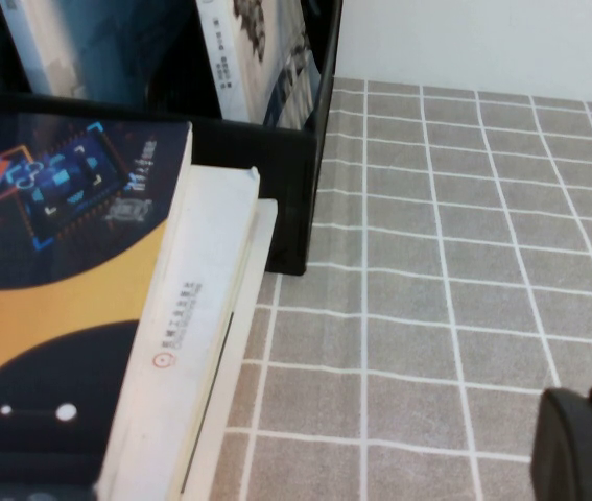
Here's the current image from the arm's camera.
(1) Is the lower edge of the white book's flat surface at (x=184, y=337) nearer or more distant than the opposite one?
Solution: nearer
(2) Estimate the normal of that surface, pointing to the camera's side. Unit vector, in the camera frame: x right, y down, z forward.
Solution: (0.09, -0.77, -0.63)
